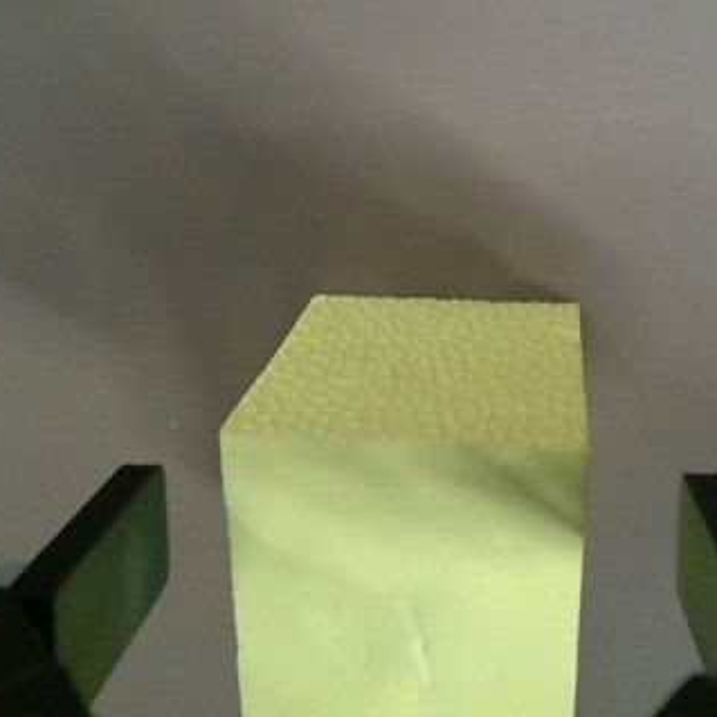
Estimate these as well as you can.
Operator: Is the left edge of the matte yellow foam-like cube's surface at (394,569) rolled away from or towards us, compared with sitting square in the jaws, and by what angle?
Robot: Away by 4 degrees
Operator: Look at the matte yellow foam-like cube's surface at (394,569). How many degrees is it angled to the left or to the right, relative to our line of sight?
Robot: Left by 11 degrees
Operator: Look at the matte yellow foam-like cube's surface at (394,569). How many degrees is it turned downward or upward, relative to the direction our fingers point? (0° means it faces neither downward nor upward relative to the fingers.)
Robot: Down by 12 degrees
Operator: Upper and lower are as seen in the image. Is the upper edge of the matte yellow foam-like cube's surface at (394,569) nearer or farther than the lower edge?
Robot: Nearer
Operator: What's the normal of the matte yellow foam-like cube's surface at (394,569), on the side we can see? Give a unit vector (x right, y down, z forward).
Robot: [-0.19, 0.46, -0.87]
